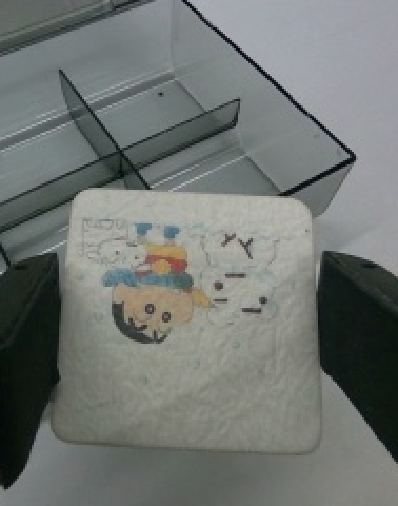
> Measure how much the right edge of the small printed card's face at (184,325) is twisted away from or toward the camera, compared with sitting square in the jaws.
0°
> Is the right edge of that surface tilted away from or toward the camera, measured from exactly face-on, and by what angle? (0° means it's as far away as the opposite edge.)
4° away from the camera
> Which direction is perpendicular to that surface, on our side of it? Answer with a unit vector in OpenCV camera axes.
(0.09, -0.23, -0.97)
